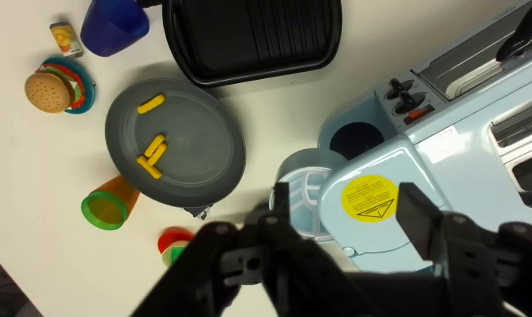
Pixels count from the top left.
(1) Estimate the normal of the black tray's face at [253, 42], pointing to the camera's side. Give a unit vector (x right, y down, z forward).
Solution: (-0.13, 0.50, -0.85)
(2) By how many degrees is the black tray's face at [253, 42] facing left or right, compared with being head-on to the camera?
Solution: 10 degrees left
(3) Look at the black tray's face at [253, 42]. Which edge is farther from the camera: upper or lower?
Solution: the lower edge
